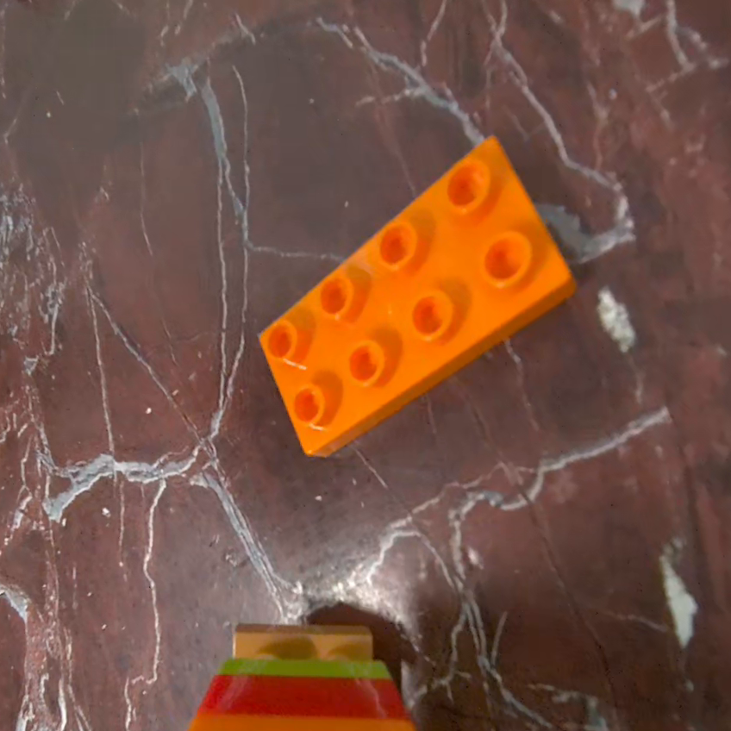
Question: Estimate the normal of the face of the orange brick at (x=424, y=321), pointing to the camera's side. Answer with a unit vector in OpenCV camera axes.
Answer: x=-0.36, y=-0.19, z=-0.91

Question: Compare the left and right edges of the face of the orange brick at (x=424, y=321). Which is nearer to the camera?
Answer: right

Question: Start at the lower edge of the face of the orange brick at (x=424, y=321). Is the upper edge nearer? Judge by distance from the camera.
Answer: no

